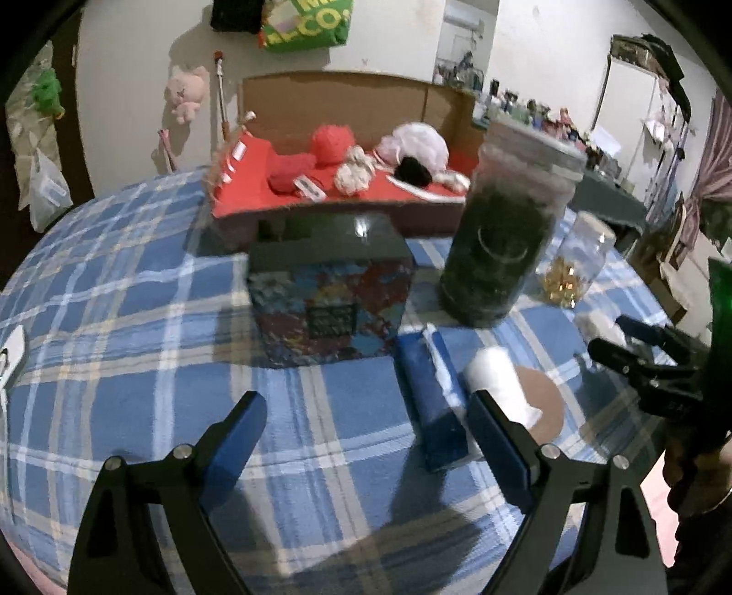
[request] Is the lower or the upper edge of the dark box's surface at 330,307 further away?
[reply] lower
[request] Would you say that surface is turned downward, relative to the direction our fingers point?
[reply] yes
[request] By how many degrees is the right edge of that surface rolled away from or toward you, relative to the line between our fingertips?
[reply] away by 13 degrees
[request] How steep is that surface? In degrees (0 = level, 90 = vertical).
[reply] 88 degrees
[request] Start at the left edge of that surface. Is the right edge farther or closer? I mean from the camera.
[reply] farther
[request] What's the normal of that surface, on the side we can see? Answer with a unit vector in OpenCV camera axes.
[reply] x=0.23, y=0.68, z=-0.69
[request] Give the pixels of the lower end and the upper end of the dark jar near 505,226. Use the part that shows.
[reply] 462,323 and 539,128
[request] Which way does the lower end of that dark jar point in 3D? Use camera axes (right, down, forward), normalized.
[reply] x=-0.09, y=0.73, z=0.68
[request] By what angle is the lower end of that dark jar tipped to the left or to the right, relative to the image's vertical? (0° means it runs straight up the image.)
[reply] left by 21 degrees
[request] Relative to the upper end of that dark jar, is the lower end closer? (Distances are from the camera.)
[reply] no
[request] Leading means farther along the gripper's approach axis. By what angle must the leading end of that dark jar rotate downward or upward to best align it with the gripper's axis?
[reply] turn it up by 58 degrees
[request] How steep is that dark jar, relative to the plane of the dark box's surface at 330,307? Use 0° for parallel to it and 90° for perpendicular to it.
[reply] 0 degrees
